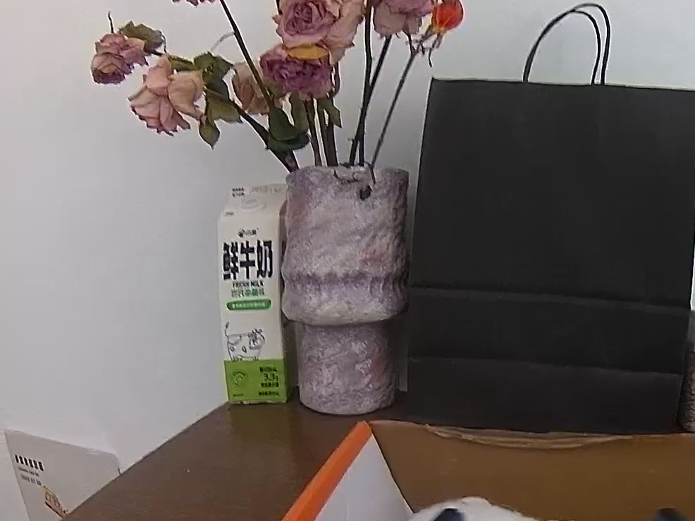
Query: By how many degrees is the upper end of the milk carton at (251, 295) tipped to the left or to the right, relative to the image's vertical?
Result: 3 degrees left
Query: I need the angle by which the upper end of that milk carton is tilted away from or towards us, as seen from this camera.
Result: 4 degrees towards
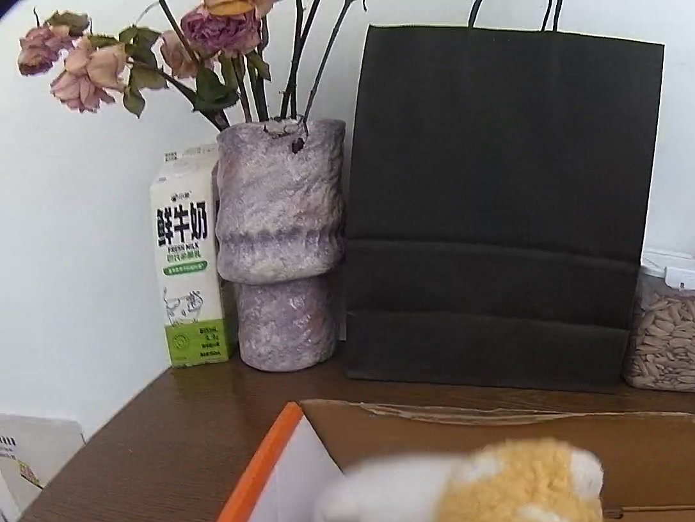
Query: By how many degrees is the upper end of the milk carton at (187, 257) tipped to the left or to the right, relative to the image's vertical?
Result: 5 degrees left
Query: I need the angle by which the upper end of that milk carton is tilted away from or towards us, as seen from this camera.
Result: 7 degrees towards
